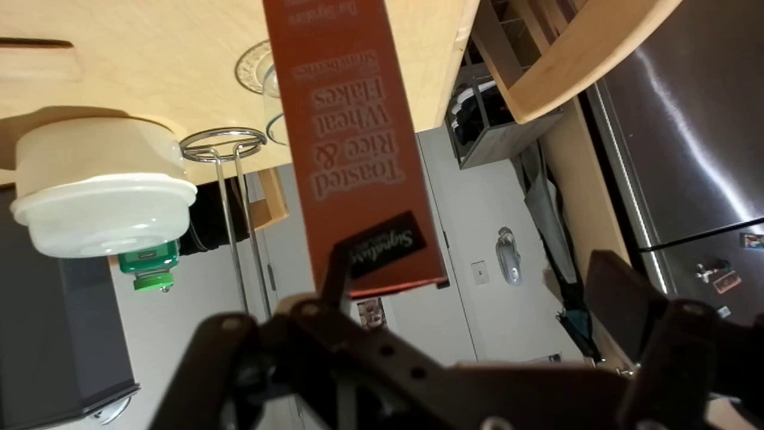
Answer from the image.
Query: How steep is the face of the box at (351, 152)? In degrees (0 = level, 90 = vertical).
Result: 90 degrees.
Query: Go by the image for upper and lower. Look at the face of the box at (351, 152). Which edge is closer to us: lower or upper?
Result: Lower.
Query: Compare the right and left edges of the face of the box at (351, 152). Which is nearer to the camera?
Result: Right.
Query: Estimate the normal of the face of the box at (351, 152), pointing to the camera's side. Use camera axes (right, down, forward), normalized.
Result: x=-0.08, y=-0.13, z=-0.99
